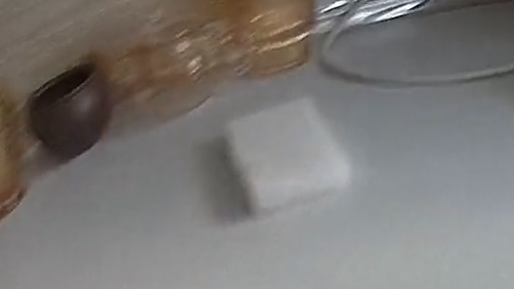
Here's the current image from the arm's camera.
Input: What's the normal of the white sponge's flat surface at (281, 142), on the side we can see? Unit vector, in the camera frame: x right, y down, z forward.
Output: x=-0.21, y=-0.83, z=-0.51
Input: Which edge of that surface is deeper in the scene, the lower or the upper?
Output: the upper edge
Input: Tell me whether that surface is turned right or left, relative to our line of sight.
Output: left
